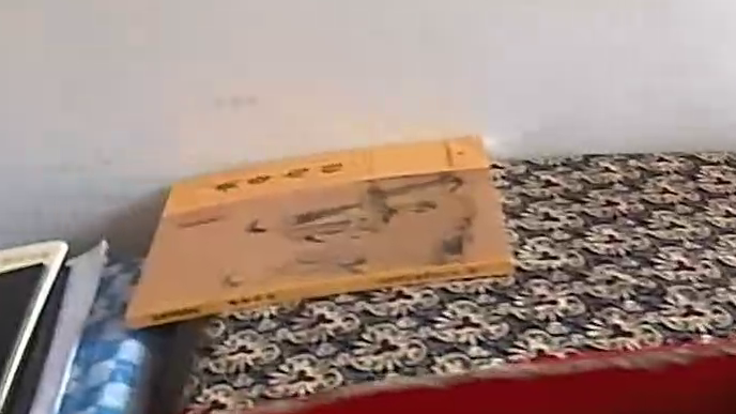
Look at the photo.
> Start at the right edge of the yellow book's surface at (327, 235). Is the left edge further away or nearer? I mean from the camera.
Further away
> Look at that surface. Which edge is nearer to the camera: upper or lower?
Lower
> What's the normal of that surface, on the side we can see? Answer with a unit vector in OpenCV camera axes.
[-0.17, -0.84, -0.52]
